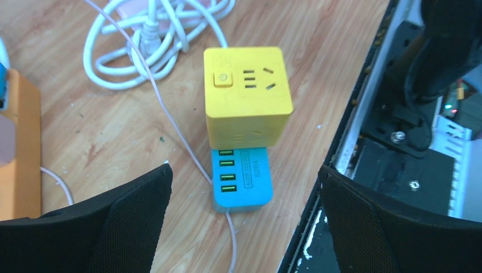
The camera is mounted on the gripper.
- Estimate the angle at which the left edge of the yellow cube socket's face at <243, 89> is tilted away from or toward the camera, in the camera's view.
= 6 degrees toward the camera
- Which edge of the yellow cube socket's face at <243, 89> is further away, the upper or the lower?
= the upper edge
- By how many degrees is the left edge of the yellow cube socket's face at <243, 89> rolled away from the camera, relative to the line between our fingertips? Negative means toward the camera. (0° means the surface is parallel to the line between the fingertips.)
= -5
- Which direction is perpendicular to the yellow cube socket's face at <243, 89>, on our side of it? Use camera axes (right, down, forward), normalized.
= (0.07, -0.40, -0.92)
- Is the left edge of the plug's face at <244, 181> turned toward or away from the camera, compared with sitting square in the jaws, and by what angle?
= 8 degrees toward the camera
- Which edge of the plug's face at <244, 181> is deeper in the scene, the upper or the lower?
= the upper edge
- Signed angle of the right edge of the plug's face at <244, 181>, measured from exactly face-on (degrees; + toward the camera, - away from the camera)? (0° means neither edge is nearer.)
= -7
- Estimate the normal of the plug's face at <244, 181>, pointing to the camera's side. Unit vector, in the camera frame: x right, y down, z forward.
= (0.11, -0.39, -0.91)
